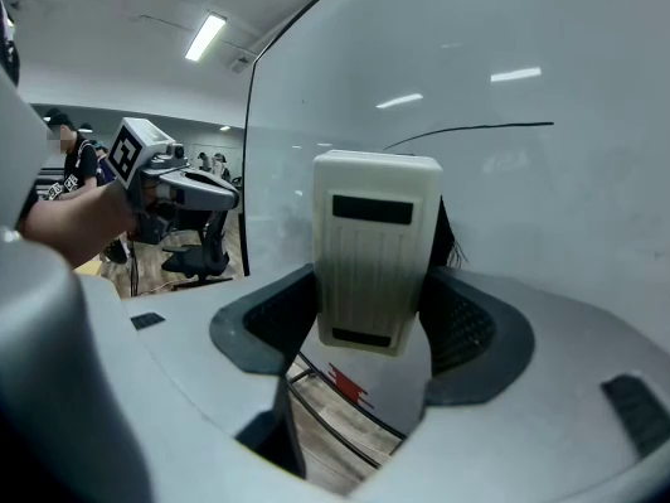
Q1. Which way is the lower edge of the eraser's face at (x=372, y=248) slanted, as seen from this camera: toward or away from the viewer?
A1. away

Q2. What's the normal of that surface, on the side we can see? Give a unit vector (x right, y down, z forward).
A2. x=-0.29, y=0.49, z=-0.82

